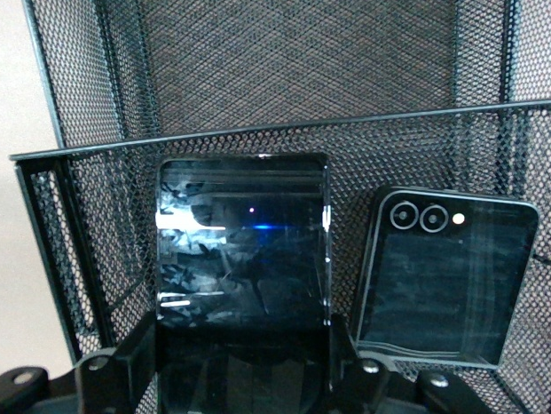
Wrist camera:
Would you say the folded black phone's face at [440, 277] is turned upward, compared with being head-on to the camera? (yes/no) No.
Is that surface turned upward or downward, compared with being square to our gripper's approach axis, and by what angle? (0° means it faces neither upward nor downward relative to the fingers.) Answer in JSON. {"direction": "down", "degrees": 8}
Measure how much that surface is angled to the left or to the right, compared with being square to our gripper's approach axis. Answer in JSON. {"direction": "left", "degrees": 2}
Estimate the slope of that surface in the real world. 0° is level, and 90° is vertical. 1°.
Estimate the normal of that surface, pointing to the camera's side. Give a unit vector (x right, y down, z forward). x=0.00, y=0.26, z=-0.97
